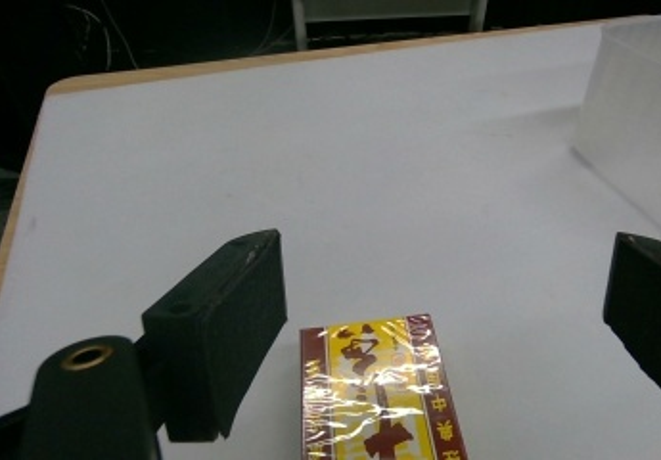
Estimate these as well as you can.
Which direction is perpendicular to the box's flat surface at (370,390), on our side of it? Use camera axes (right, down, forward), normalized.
(-0.08, -0.74, -0.66)
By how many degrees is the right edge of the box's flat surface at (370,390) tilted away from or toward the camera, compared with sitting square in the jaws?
away by 2 degrees
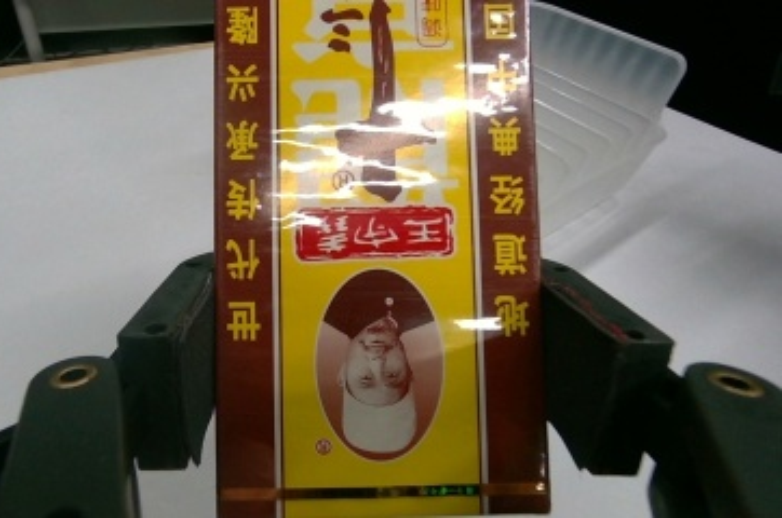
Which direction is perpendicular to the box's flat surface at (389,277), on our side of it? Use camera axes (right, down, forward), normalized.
(0.15, -0.07, -0.99)
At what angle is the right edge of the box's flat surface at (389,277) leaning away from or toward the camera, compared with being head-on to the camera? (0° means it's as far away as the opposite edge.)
away by 8 degrees
